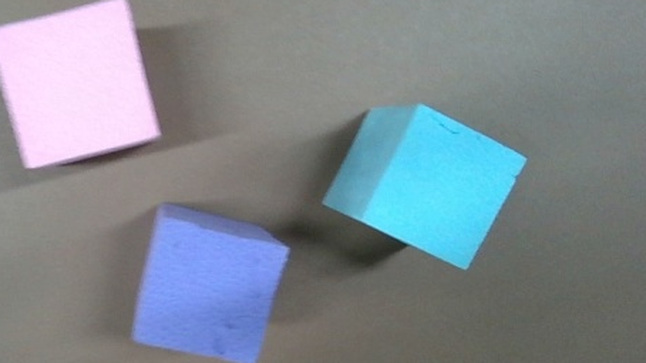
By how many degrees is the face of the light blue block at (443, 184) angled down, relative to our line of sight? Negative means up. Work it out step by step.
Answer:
Normal (right, down, forward): x=0.27, y=0.07, z=-0.96
Result: 5
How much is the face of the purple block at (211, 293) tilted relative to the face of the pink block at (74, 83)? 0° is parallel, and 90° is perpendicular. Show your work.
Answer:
Normal (right, down, forward): x=0.29, y=0.06, z=-0.95
Other normal: x=0.28, y=0.07, z=-0.96
Result: 1 deg
